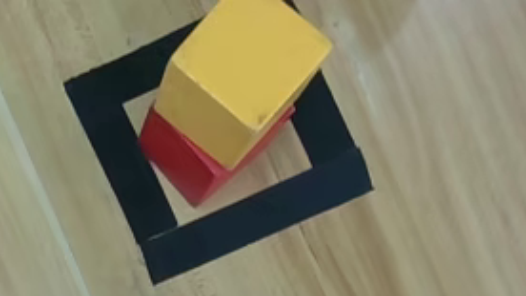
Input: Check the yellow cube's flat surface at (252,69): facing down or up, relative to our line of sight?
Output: Up.
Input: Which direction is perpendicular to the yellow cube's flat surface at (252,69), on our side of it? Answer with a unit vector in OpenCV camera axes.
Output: [0.26, -0.35, -0.90]
